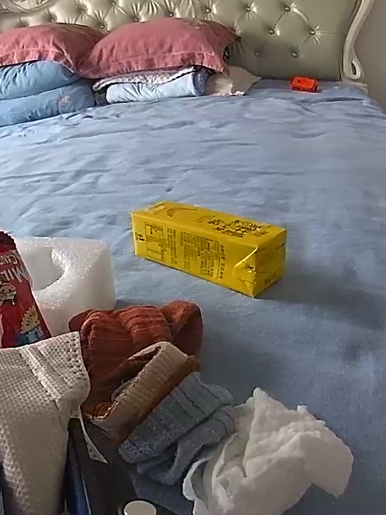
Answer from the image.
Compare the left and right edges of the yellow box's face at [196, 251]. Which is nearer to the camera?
Right.
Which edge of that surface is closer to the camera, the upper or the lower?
Upper.
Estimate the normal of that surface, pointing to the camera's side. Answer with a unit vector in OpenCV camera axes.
[-0.60, 0.31, -0.74]
